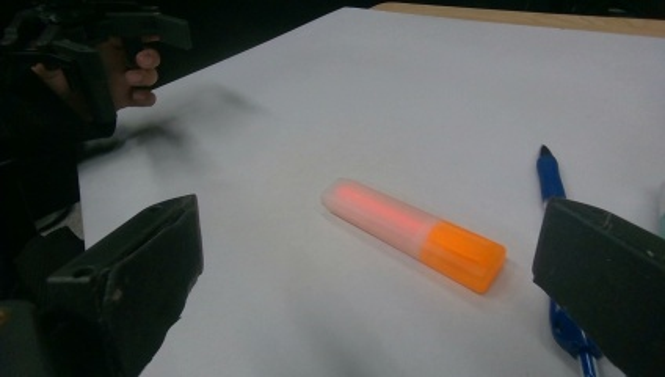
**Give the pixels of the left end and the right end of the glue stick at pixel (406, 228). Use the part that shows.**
(325, 188) and (498, 273)

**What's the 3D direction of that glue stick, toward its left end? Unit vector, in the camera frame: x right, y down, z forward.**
[-0.67, -0.32, 0.67]

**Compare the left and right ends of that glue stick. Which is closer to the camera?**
the right end

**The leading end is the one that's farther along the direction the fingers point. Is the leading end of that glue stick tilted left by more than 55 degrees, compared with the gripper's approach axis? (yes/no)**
no

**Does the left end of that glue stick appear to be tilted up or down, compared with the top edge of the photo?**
up

